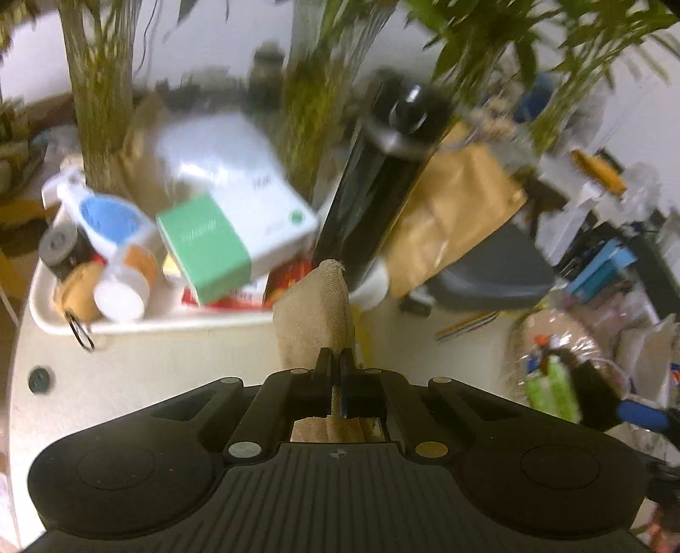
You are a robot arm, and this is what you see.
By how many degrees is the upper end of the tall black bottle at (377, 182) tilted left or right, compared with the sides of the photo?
24 deg right
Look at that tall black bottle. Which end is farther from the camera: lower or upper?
the lower end
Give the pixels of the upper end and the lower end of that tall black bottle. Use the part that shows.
(420, 83) and (333, 282)
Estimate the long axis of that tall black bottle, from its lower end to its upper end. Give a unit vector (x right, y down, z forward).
x=0.27, y=-0.59, z=-0.76
